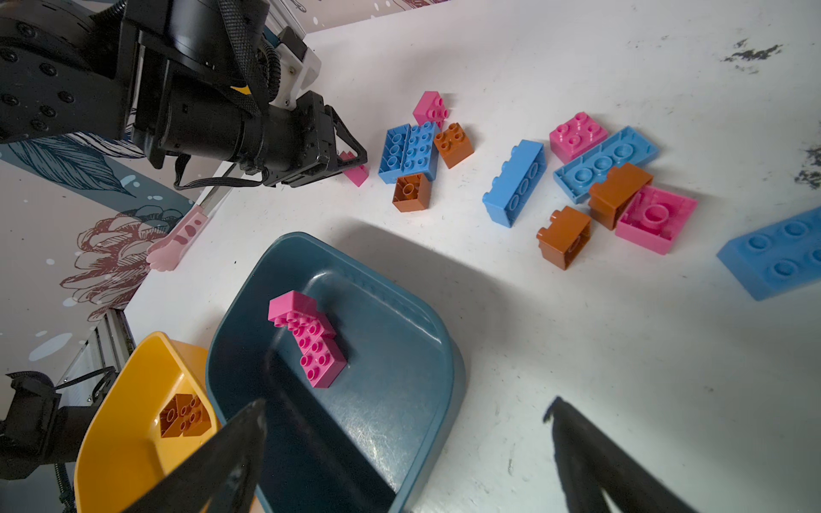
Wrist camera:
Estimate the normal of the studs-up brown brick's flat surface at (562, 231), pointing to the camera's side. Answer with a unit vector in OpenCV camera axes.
x=-0.46, y=-0.38, z=-0.80

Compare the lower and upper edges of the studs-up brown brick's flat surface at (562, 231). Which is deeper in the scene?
upper

